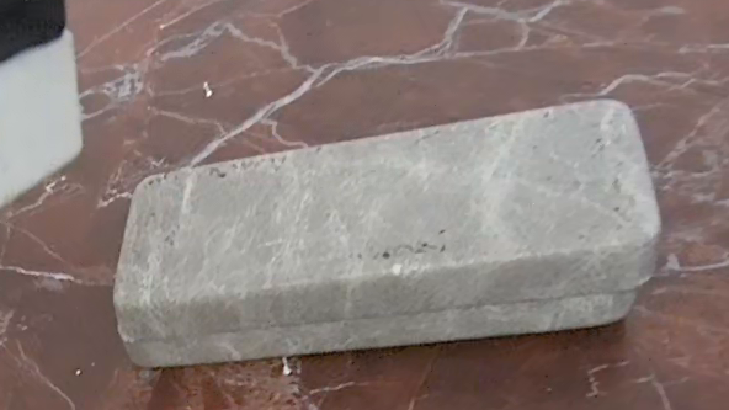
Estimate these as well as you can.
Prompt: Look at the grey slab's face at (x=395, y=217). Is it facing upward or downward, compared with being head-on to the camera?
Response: up

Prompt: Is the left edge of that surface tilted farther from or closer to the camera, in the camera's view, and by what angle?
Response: 5 degrees farther

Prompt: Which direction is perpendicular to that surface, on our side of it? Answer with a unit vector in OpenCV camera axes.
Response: (-0.08, -0.79, -0.61)

